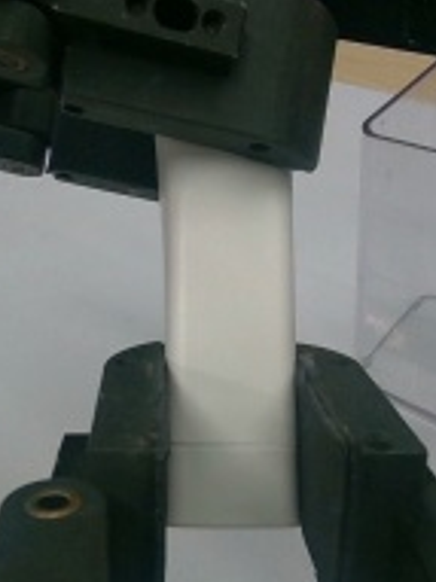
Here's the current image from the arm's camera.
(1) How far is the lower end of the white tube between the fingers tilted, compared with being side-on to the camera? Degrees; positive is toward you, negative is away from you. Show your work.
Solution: Ends: lower x=226, y=525; upper x=233, y=134
Axis, upper to lower (right, down, forward): x=-0.01, y=0.99, z=-0.12
Result: 4
